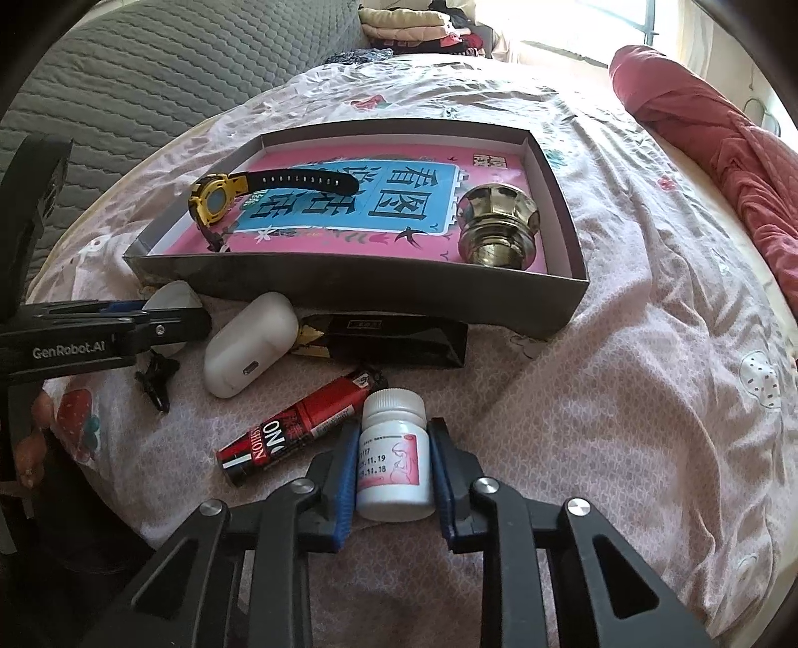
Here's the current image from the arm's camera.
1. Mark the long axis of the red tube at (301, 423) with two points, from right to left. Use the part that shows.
(379, 373) and (223, 471)
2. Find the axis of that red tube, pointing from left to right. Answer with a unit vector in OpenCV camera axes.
[0.78, -0.45, 0.44]
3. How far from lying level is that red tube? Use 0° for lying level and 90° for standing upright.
8°
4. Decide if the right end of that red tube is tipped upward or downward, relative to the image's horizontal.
up
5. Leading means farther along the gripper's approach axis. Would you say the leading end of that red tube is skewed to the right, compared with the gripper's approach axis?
yes
